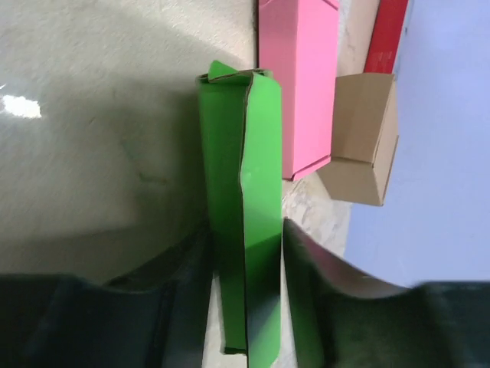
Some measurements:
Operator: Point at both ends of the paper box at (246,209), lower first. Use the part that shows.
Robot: (255,367) and (238,60)
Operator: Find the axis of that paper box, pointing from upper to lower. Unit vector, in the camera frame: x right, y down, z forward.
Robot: x=0.05, y=0.98, z=0.16
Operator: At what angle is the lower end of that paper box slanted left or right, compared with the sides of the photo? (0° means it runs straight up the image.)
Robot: 3° right
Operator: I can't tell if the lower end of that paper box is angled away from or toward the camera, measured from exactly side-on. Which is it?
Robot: away
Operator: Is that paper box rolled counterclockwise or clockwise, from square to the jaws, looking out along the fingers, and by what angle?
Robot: 4° counterclockwise
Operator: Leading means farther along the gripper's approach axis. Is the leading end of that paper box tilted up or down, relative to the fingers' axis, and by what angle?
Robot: 50° up
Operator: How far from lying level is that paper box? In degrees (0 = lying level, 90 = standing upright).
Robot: 5°
